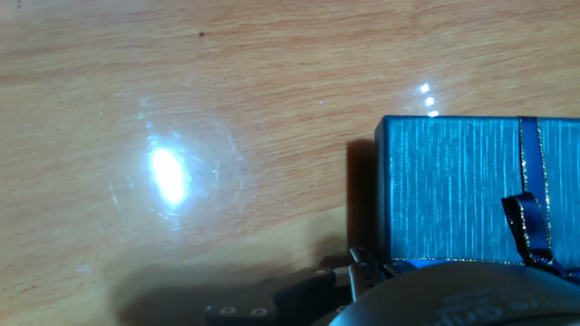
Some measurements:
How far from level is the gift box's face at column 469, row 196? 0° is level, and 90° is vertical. 19°
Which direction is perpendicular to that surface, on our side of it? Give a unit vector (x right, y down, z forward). [-0.05, -0.15, -0.99]
